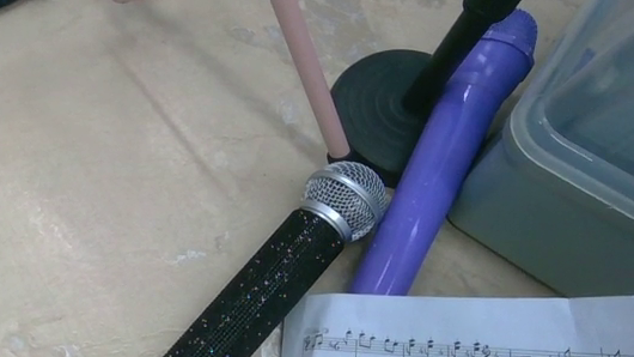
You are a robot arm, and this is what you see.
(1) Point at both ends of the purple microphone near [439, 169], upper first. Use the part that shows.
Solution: [519, 9] and [372, 301]
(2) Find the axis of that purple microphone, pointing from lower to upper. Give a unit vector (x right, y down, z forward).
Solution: (0.41, -0.82, 0.39)
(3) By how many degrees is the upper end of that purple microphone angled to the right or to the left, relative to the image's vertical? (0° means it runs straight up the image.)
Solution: to the right by 27°
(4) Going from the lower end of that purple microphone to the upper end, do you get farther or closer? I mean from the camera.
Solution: farther
